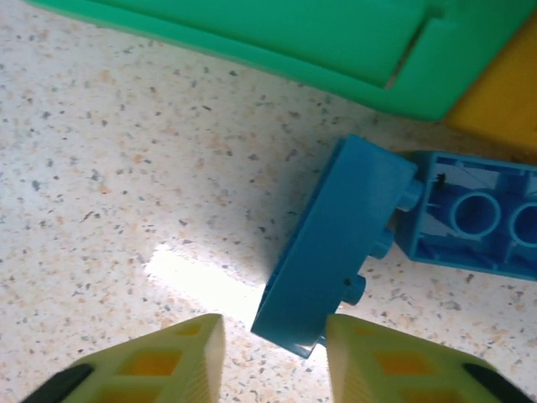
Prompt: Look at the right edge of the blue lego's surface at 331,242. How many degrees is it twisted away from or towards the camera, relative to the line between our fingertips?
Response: 8° towards the camera

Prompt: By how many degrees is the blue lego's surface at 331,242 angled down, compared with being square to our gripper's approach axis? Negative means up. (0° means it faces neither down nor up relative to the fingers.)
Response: -15

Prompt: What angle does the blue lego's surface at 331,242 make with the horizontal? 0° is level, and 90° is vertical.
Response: 1°

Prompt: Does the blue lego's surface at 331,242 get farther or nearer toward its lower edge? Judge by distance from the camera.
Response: Farther

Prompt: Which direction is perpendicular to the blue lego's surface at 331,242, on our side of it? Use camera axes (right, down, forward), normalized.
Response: x=-0.14, y=0.18, z=-0.97

